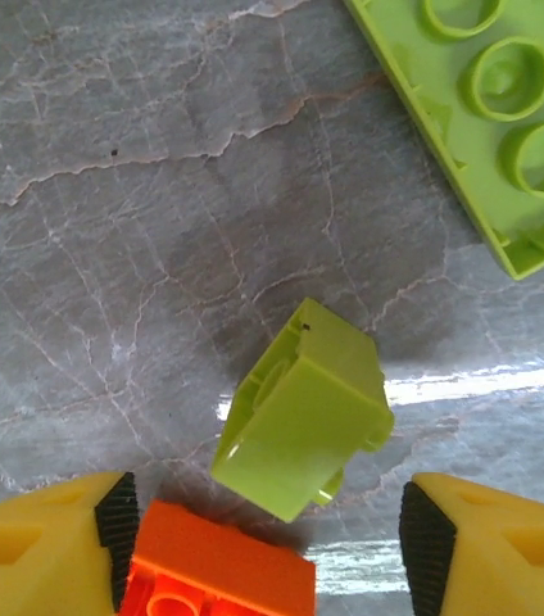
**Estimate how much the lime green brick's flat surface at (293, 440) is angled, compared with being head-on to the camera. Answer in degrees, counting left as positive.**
6

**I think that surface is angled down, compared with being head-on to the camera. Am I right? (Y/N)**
Y

